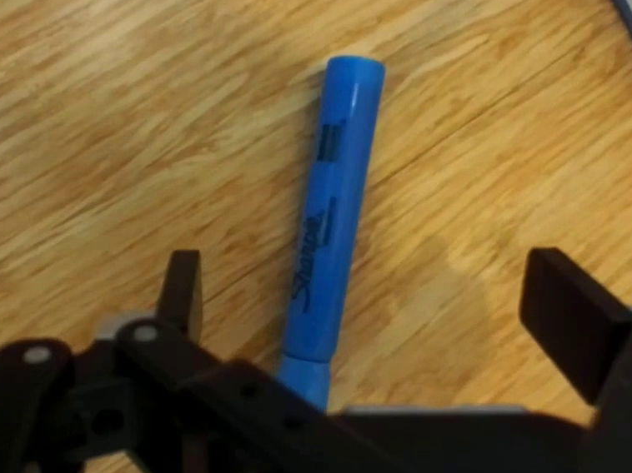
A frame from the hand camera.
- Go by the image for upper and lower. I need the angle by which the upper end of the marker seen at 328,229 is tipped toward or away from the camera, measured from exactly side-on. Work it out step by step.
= Ends: upper 356,56; lower 299,405
Axis, lower to upper (right, down, forward): (0.16, -0.99, 0.02)
Result: away by 2°
